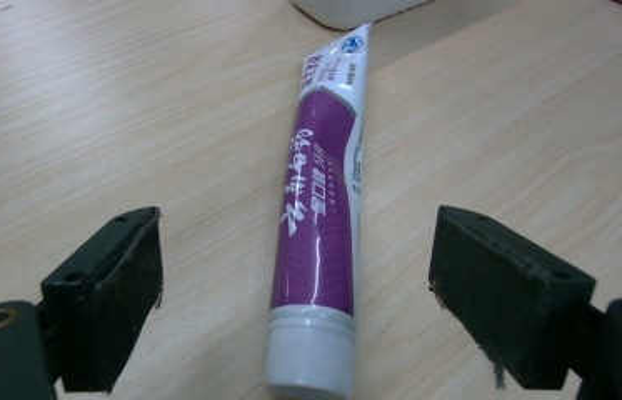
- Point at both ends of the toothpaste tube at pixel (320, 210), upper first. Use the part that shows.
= (338, 23) and (302, 398)
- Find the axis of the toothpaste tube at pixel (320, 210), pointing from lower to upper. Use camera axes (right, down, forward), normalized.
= [0.09, -0.80, 0.59]
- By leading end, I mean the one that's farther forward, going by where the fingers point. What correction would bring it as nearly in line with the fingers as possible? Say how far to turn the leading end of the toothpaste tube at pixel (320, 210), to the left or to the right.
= turn it to the left by 11 degrees
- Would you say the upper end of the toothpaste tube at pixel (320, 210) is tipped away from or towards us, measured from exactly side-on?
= away from us
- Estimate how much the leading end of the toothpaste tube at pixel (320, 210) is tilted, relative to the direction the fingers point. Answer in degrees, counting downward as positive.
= -37
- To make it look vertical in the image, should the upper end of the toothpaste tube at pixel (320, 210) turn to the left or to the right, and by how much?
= turn it to the left by 5 degrees
